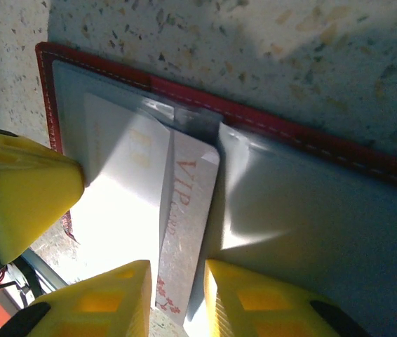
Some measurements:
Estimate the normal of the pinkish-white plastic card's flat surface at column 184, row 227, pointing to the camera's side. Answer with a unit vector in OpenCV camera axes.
[-0.51, 0.39, -0.76]
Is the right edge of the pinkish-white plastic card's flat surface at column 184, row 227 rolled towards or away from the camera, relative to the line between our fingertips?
Towards
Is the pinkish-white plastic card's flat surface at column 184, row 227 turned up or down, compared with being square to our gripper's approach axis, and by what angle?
3° down
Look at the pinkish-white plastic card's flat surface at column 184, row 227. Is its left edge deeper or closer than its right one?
Deeper
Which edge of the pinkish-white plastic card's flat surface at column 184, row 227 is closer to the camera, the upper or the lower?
Upper
